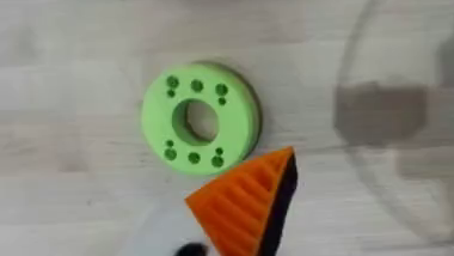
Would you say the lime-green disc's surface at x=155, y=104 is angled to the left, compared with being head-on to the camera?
yep
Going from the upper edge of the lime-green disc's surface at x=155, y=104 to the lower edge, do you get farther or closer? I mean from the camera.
farther
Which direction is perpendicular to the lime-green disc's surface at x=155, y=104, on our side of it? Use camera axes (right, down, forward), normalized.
[-0.40, 0.20, -0.90]
